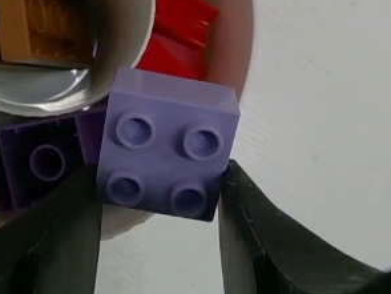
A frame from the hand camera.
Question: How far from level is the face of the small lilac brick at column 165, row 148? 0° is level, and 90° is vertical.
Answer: 23°.

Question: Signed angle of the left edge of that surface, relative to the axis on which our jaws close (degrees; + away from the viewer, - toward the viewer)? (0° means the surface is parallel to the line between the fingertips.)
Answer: 1

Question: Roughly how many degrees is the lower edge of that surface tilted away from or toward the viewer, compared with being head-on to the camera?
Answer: 19° away from the viewer.

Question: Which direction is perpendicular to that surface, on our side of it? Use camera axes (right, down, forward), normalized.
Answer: x=0.01, y=0.32, z=-0.95

